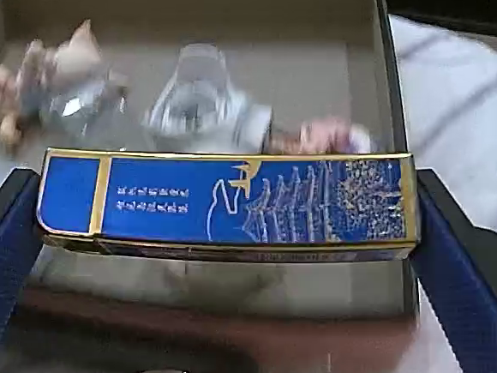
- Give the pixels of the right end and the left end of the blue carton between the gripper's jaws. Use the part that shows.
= column 418, row 206 and column 38, row 198
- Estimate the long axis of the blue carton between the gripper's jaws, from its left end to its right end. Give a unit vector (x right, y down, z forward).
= x=1.00, y=0.01, z=-0.06
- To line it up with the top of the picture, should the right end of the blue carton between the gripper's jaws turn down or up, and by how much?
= turn it up by 1 degree
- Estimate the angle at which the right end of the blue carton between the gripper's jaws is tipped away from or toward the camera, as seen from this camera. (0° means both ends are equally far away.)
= toward the camera by 6 degrees
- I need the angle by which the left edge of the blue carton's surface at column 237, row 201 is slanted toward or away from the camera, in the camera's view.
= away from the camera by 4 degrees
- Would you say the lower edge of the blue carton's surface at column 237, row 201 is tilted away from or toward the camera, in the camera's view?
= toward the camera
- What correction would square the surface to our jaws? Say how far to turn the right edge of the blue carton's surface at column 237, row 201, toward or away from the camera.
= turn it away from the camera by 6 degrees
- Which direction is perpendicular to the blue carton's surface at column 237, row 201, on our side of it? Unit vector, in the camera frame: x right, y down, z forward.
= x=-0.05, y=-0.29, z=-0.96
